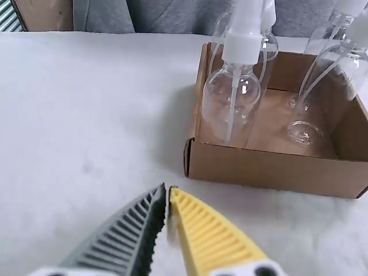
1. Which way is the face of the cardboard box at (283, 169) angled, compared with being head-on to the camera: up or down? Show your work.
Normal (right, down, forward): (-0.13, 0.72, -0.68)
Result: Down.
